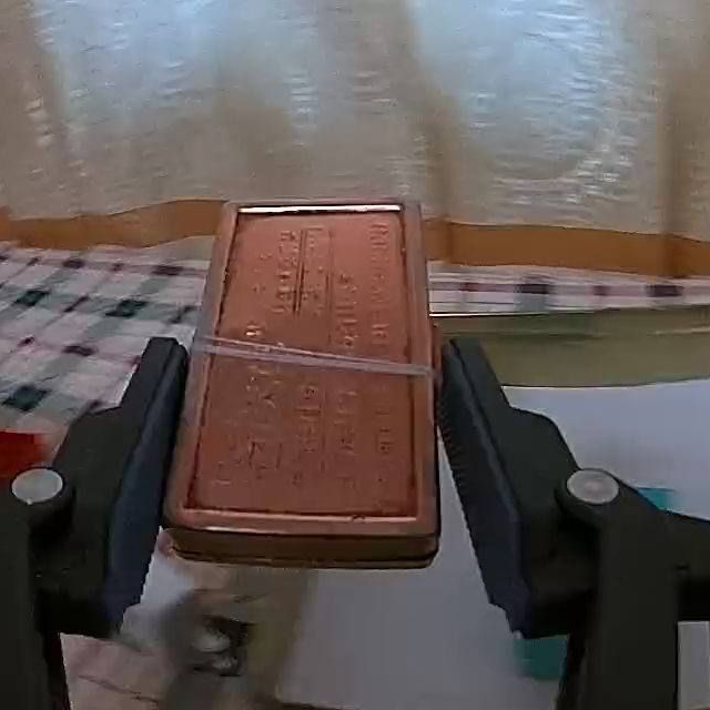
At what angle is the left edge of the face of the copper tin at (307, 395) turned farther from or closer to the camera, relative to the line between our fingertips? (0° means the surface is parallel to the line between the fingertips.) Farther from the camera by 5°.
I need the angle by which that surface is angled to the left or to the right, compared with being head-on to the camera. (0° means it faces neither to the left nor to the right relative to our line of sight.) To the left by 5°.
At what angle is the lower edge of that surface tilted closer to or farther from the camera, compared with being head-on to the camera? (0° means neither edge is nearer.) Closer to the camera by 31°.
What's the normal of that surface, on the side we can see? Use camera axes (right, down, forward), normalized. [-0.03, -0.56, -0.83]
